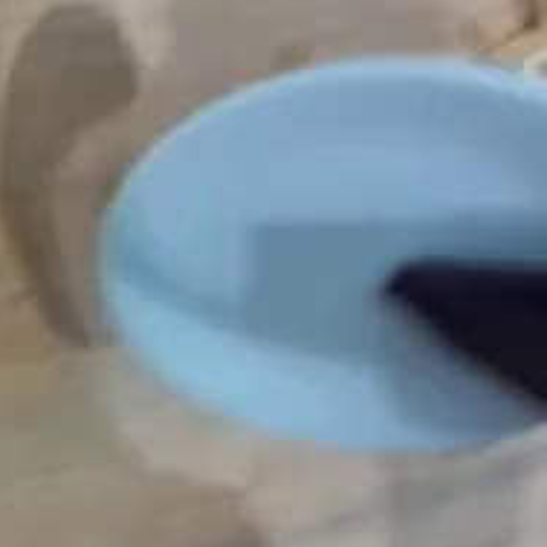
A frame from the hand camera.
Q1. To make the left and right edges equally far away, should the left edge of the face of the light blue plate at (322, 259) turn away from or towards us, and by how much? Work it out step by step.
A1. Normal (right, down, forward): [-0.12, 0.63, -0.76]
Result: Turn it towards us by 7 deg.

